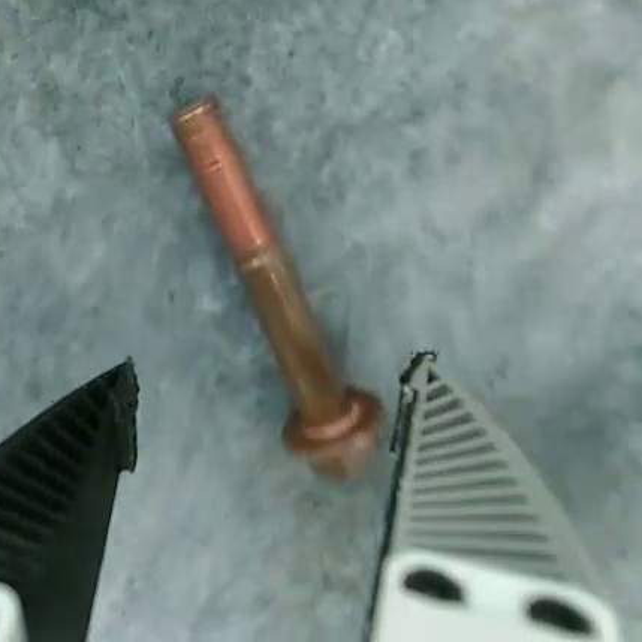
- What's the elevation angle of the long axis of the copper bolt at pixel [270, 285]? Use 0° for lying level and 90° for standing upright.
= 4 degrees
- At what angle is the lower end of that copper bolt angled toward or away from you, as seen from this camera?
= 17 degrees away
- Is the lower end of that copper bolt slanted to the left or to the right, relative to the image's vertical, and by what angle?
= 24 degrees right
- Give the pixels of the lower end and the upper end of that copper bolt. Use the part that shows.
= [354, 473] and [190, 104]
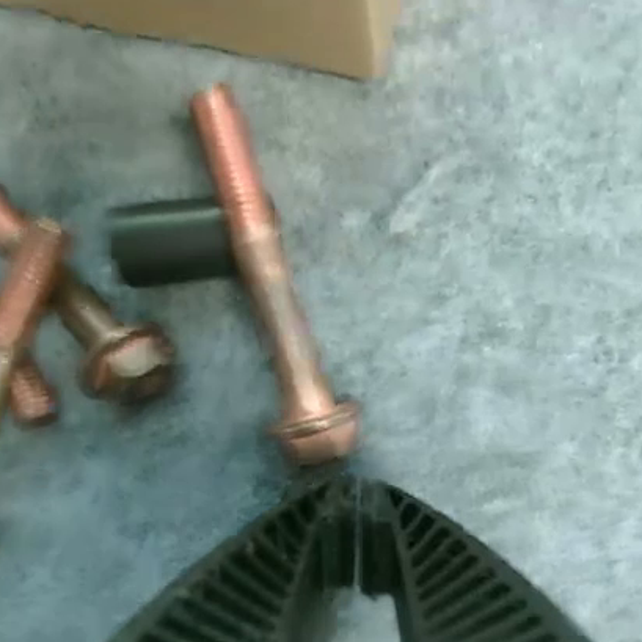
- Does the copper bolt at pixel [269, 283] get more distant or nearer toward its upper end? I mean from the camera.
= More distant
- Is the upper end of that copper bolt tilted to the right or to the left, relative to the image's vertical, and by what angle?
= 17 degrees left
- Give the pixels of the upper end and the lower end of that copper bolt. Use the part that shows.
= [209, 87] and [325, 461]
